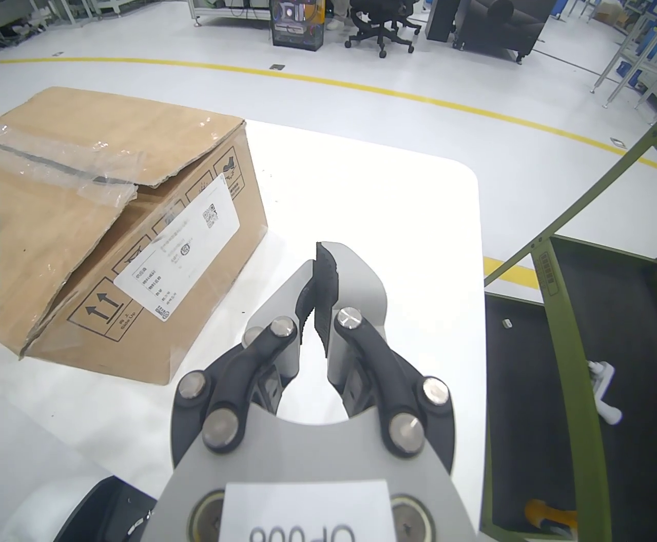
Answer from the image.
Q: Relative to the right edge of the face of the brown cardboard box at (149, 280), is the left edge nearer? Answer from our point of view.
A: yes
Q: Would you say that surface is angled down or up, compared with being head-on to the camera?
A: down
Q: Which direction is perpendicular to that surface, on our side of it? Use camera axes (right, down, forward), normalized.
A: x=0.93, y=0.33, z=-0.15
